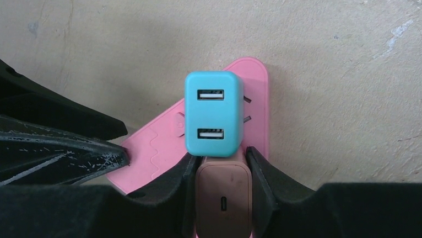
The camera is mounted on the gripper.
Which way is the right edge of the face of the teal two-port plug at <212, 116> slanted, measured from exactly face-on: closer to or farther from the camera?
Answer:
closer to the camera
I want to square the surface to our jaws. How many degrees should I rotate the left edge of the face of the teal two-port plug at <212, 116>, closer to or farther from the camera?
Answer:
turn it closer to the camera by 5 deg
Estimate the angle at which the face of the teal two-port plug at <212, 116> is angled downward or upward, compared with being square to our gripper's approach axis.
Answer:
upward by 44 deg
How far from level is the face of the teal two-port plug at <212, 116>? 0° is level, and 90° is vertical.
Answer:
14 deg
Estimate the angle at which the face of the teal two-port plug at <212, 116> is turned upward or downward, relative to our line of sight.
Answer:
downward by 4 deg
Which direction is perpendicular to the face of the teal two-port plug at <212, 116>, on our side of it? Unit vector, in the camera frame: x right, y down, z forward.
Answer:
[-0.15, 0.08, -0.99]
